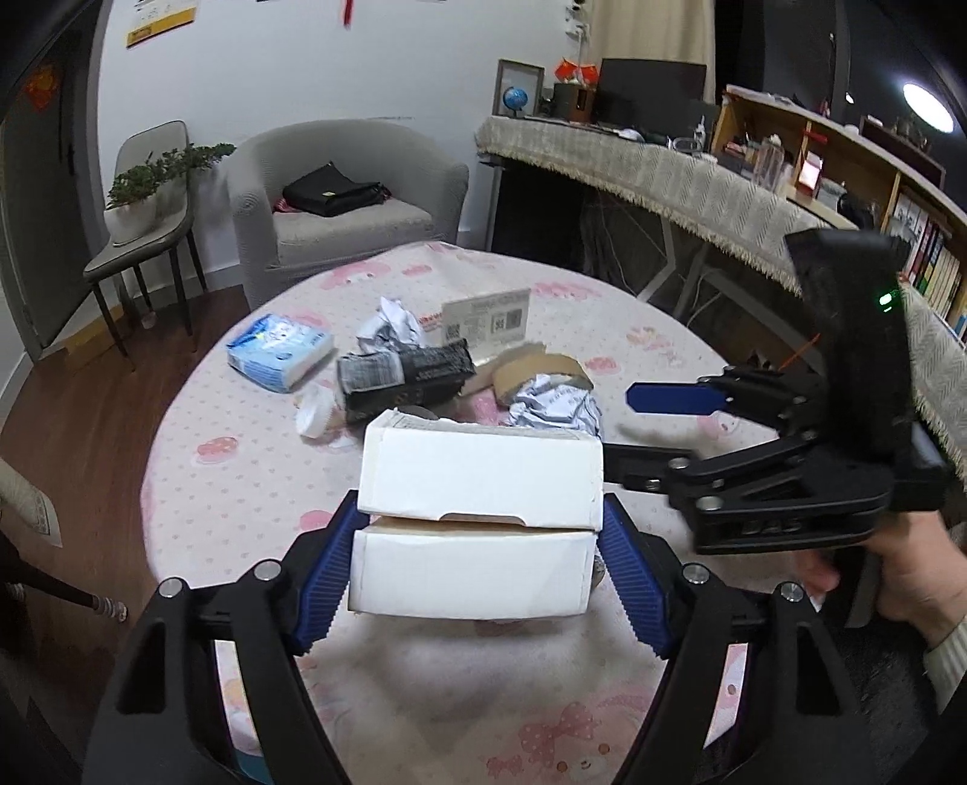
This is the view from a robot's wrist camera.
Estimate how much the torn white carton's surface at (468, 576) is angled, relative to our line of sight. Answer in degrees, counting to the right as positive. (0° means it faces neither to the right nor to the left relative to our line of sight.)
6

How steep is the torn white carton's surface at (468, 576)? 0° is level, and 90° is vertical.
30 degrees

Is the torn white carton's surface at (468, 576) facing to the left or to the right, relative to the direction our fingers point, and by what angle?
8 degrees to the right

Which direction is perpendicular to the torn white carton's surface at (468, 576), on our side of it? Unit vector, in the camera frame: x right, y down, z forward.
(0.14, -0.28, -0.95)

